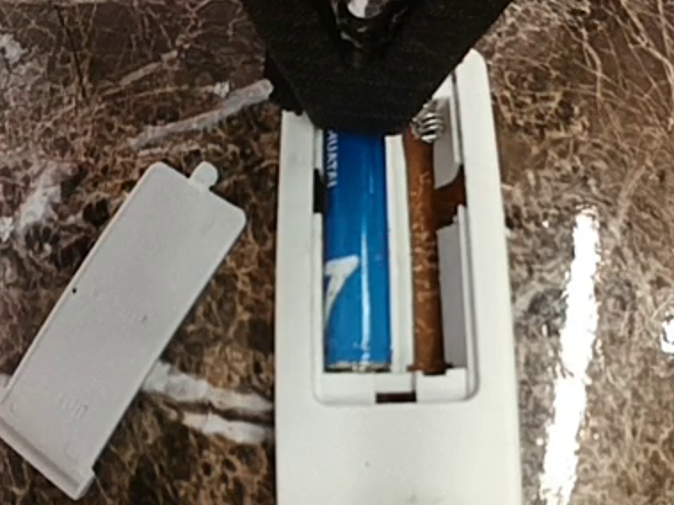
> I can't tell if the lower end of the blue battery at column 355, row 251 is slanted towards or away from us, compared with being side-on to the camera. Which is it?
Towards
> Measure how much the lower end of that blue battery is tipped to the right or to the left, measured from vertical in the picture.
1° right
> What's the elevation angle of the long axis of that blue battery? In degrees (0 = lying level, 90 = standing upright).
2°
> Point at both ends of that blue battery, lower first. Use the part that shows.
column 358, row 370 and column 353, row 131
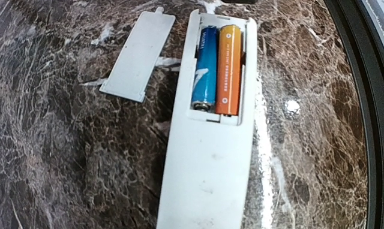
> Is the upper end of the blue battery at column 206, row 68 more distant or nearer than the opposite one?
More distant
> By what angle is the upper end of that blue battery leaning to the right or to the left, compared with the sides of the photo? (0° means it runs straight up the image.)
4° right
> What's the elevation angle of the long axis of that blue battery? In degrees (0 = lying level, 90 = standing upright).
0°
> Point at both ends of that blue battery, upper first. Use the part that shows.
column 209, row 26 and column 203, row 110
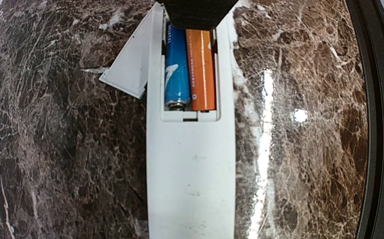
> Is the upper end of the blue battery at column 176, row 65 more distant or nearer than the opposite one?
More distant
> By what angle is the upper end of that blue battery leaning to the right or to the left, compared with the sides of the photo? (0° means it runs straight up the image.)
1° left
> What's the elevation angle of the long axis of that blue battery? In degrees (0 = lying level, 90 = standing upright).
1°
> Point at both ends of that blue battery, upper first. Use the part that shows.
column 176, row 21 and column 177, row 110
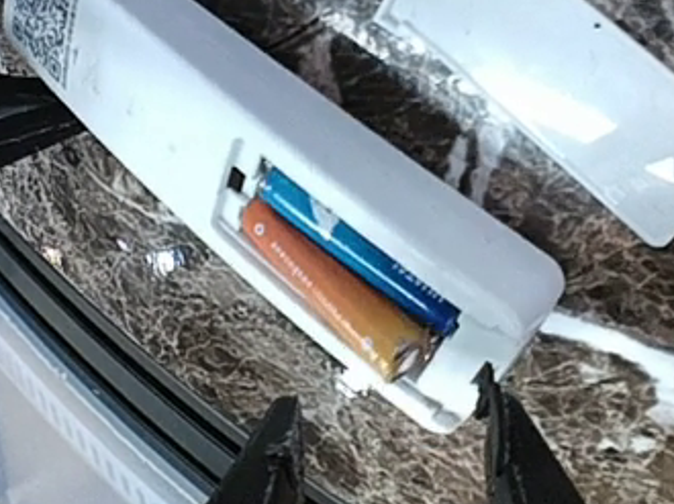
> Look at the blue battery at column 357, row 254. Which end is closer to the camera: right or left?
Right
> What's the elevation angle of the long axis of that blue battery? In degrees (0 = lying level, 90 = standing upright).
0°
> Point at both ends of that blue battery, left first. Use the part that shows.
column 261, row 178 and column 455, row 327
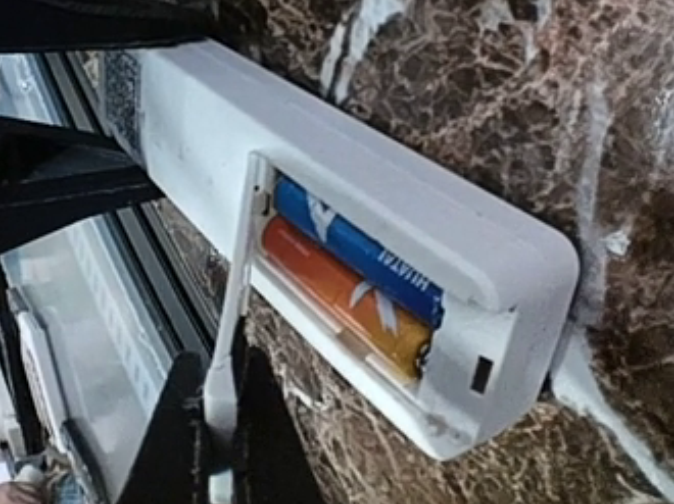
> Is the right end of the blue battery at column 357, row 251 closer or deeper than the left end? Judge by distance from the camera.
Closer
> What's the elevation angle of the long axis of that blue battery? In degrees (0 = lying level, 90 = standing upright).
2°
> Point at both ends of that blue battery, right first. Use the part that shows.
column 445, row 315 and column 270, row 185
